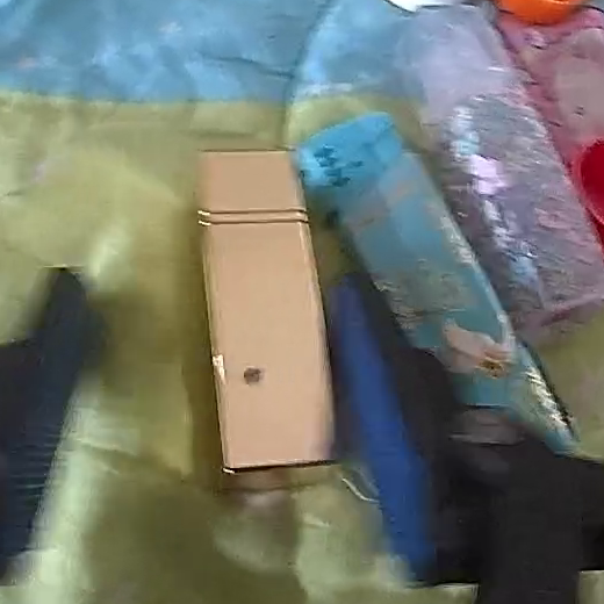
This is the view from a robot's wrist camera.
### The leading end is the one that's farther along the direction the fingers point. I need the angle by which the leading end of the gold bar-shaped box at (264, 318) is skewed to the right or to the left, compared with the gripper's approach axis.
3 degrees left

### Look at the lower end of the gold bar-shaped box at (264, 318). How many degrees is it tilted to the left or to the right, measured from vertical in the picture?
5 degrees right

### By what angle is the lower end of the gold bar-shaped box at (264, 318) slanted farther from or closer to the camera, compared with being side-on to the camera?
22 degrees closer

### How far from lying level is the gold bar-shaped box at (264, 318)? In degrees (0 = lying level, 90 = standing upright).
3 degrees

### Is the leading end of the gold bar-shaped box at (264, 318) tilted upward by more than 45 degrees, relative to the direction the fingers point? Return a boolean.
False

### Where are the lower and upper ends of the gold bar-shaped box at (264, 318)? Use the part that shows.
(278, 486) and (249, 148)

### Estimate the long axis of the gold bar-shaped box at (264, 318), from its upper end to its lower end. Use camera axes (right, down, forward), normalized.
x=0.11, y=0.93, z=-0.36

